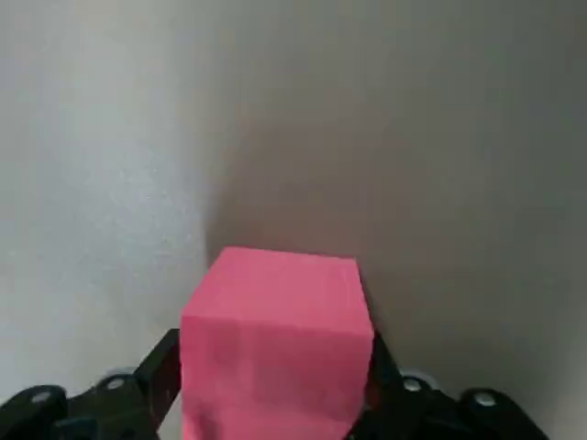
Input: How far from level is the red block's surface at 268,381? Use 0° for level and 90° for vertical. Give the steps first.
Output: Normal (right, down, forward): (-0.05, 0.23, -0.97)
Up: (-0.07, 0.28, -0.96)
Result: 3°.
